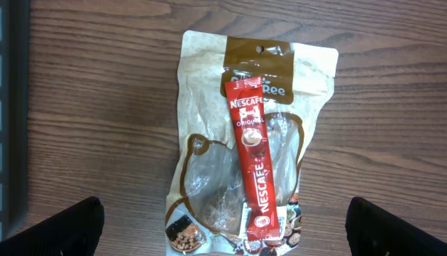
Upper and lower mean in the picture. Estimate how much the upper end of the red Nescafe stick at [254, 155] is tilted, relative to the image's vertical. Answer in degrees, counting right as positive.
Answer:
-8
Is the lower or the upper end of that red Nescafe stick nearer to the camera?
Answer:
upper
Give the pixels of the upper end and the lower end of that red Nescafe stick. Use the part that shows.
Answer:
[243, 79] and [266, 239]
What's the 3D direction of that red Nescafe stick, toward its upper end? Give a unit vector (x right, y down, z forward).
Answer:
(-0.16, -0.98, -0.13)
